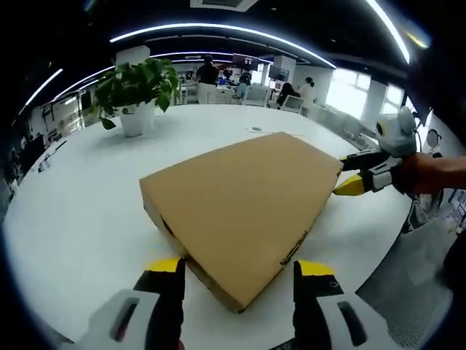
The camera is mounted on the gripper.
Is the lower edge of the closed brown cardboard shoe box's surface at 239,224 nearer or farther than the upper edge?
nearer
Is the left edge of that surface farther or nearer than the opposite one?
nearer
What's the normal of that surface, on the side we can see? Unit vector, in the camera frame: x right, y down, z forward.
(0.15, -0.75, -0.64)
